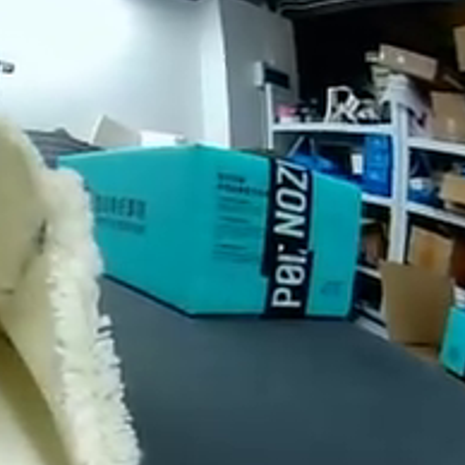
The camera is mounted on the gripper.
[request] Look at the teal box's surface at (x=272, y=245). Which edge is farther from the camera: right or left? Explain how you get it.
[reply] Normal (right, down, forward): [0.60, 0.14, -0.79]
Result: right
